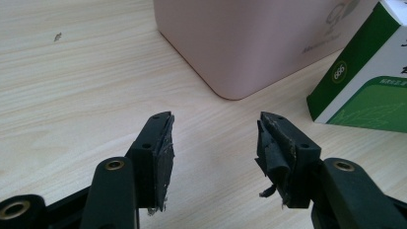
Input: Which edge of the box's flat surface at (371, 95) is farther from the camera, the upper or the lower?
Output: lower
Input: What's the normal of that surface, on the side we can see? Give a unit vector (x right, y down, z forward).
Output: [-0.10, 0.80, -0.59]
